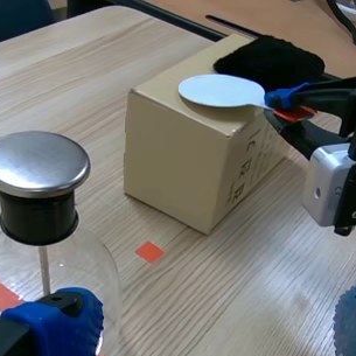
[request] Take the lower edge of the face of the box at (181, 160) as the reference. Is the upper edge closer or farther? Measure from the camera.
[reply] Closer
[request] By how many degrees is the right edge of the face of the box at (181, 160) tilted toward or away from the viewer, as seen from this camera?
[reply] Toward the viewer by 35°
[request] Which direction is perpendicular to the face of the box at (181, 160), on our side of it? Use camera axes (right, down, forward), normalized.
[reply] [-0.53, 0.43, -0.73]
